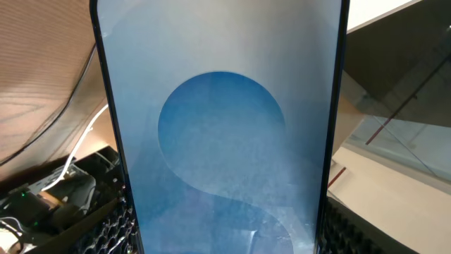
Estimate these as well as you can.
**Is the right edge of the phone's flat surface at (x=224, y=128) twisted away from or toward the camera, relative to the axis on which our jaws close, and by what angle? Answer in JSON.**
{"direction": "toward", "degrees": 1}

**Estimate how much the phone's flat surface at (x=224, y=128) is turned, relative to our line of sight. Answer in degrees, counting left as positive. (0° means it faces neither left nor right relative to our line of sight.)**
2

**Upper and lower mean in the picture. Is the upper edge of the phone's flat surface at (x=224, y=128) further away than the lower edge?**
No

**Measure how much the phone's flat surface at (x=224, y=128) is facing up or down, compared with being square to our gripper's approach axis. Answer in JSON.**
{"direction": "up", "degrees": 10}

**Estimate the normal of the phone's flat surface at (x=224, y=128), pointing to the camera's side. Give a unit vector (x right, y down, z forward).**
[-0.03, 0.28, -0.96]

